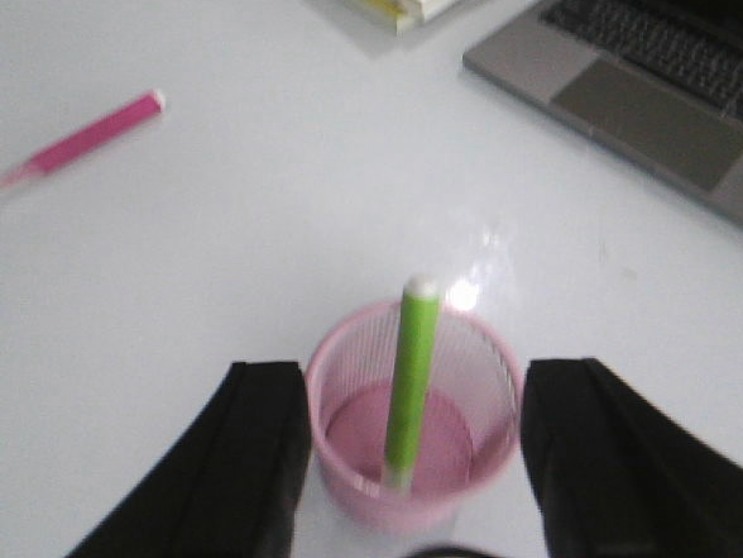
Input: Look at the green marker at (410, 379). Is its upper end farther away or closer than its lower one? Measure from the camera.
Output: Closer.
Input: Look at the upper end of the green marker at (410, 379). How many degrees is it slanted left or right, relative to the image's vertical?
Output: Right by 8°.
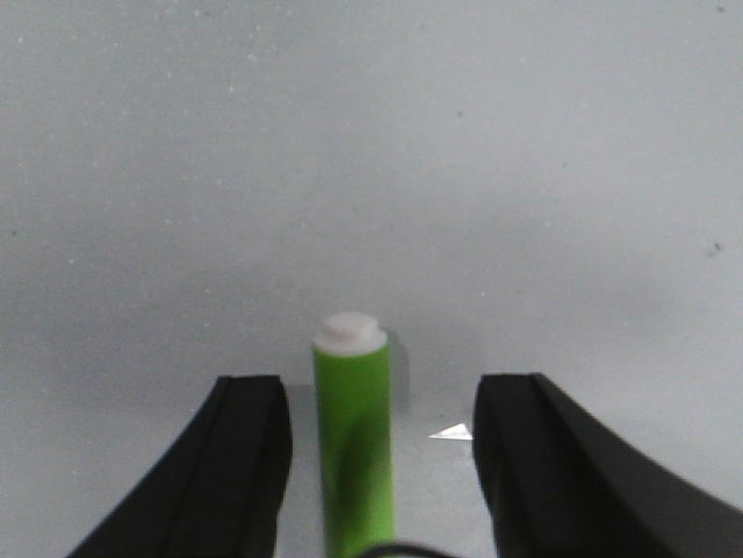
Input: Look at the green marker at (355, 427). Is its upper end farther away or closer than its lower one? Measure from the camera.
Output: Closer.
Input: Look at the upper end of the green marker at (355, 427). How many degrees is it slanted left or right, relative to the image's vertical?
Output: Left by 3°.
